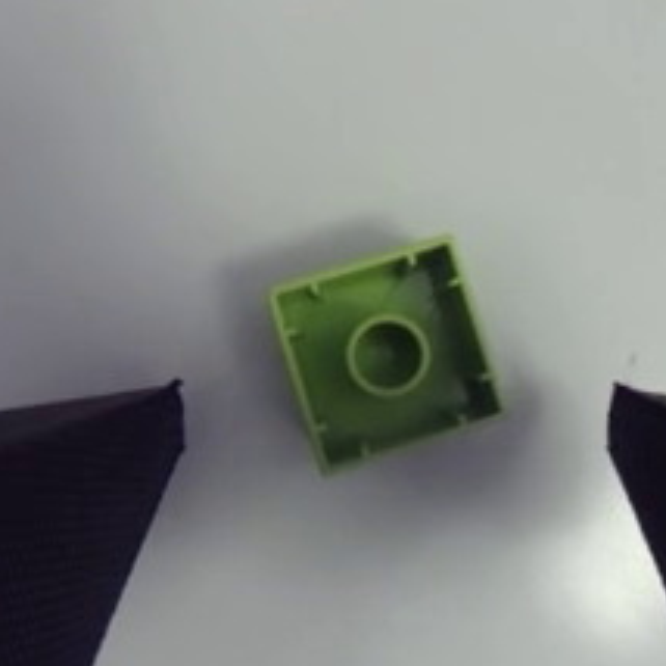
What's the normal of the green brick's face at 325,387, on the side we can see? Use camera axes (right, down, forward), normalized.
(0.00, -0.08, -1.00)
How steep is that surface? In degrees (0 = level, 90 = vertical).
4°
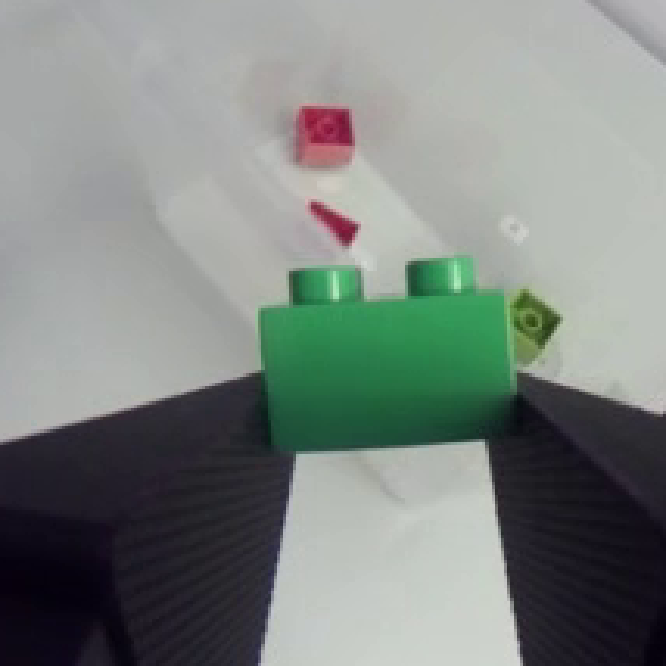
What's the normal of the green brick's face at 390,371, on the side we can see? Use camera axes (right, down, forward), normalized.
(-0.05, 0.11, -0.99)
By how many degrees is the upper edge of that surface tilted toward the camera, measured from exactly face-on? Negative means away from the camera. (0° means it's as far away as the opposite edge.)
9
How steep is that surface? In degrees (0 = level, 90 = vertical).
32°
